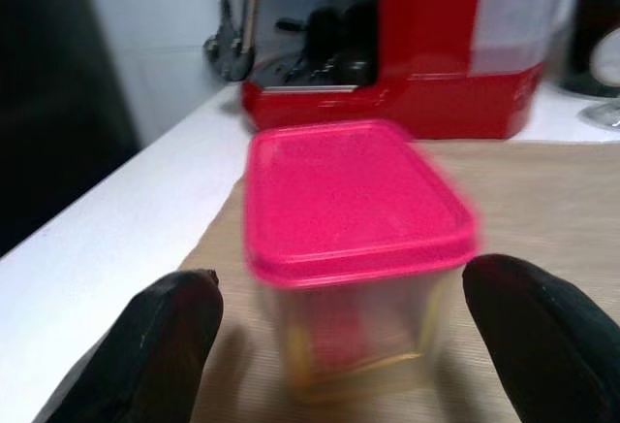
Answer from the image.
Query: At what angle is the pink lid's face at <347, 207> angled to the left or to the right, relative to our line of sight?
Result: to the left by 3°
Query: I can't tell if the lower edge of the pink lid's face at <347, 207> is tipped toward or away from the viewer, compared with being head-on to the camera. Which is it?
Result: toward the viewer
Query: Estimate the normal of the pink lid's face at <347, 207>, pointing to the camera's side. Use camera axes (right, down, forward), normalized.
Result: x=-0.08, y=-0.86, z=-0.51
